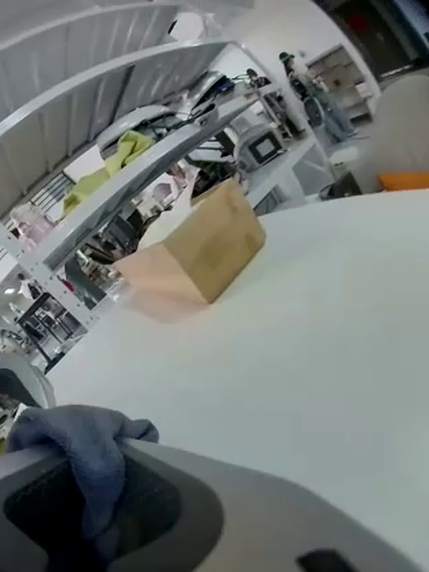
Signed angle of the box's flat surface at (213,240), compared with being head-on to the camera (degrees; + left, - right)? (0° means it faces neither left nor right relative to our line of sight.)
-37
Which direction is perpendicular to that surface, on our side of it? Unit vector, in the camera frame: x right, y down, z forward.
[0.60, 0.06, -0.79]
